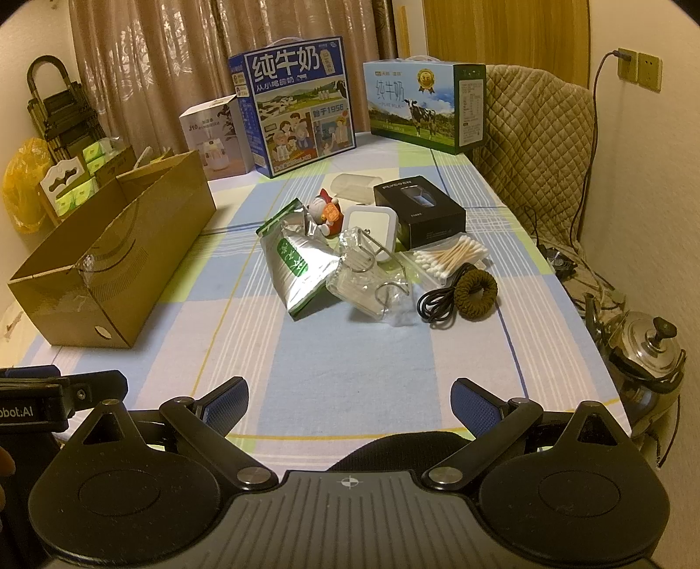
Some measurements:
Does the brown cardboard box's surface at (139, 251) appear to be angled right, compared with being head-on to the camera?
yes
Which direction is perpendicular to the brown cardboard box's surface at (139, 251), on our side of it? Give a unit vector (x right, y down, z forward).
[0.99, -0.05, -0.09]
